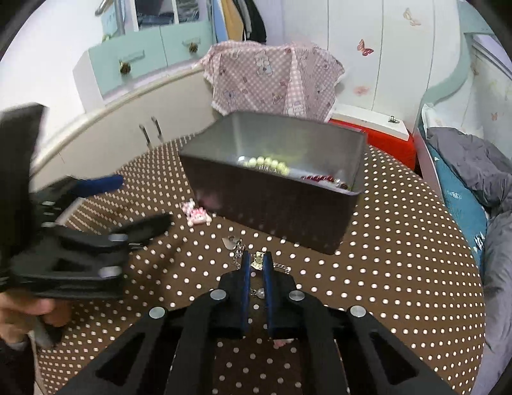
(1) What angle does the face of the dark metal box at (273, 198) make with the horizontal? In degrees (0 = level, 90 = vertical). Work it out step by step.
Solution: Normal (right, down, forward): [-0.45, 0.65, -0.61]
Up: [-0.08, -0.70, -0.71]
Result: 89 degrees
